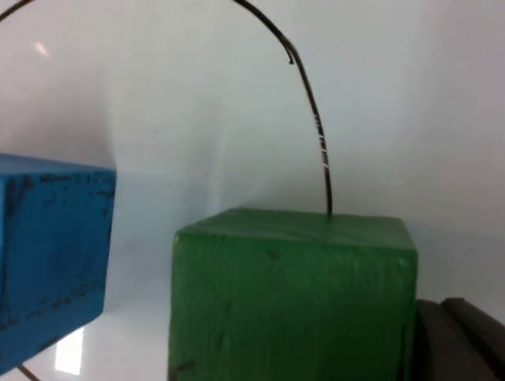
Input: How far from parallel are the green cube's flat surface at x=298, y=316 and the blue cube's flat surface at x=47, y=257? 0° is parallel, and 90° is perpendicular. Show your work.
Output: Normal (right, down, forward): [-0.17, 0.00, -0.99]
Other normal: [0.97, 0.11, -0.22]
Result: 87°
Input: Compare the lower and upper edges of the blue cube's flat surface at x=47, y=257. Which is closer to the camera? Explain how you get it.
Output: Normal (right, down, forward): [0.97, 0.11, -0.22]
Result: The upper edge
